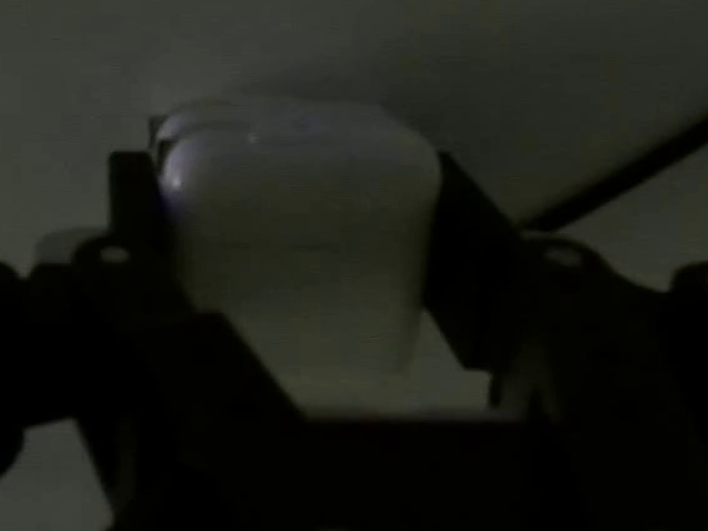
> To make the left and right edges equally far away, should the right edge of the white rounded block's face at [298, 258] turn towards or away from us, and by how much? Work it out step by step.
Normal (right, down, forward): (0.14, 0.49, -0.86)
Result: turn it 6° towards us
